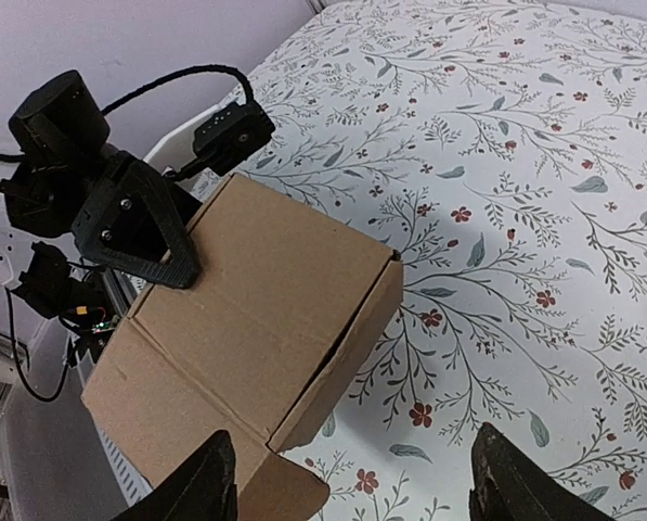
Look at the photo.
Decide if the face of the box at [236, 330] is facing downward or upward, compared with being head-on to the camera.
Up
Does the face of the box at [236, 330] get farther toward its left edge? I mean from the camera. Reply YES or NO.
YES
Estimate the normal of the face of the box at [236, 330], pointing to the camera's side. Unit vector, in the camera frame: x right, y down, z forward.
x=-0.22, y=-0.41, z=-0.88
